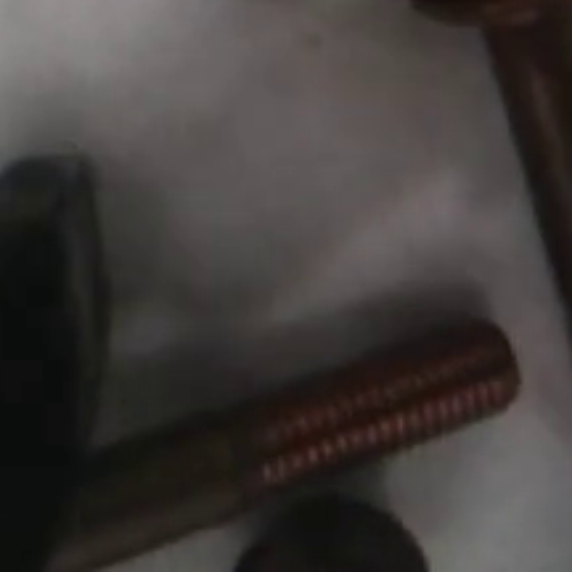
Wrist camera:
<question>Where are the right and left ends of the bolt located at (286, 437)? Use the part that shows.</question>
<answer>(512, 352) and (42, 529)</answer>
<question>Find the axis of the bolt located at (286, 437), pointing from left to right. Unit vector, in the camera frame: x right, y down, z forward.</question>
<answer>x=0.94, y=-0.29, z=0.20</answer>
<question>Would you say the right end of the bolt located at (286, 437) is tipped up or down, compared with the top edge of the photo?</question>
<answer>Up.</answer>
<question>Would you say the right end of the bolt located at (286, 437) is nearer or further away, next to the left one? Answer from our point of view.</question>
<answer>Further away.</answer>
